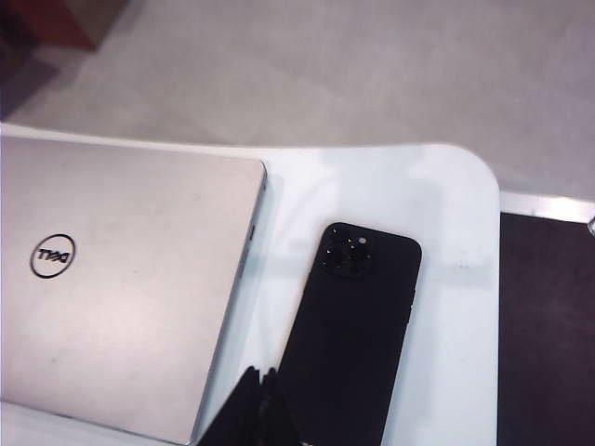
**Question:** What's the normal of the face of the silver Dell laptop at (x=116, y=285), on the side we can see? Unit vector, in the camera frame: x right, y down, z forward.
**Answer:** [-0.14, -0.43, -0.89]

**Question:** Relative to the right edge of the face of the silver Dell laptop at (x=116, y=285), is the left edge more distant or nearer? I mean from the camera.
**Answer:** More distant

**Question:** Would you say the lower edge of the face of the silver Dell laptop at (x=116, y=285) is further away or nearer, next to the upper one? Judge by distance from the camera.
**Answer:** Nearer

